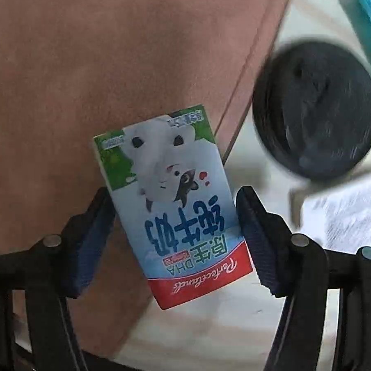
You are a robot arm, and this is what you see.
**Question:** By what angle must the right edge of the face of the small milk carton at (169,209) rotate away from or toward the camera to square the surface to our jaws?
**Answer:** Turn it toward the camera by 7 deg

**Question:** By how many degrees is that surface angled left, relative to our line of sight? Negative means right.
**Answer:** -6

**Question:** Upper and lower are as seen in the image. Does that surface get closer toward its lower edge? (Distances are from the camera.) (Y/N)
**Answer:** N

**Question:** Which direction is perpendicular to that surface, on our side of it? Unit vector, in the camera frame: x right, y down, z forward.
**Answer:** [0.17, 0.20, -0.97]

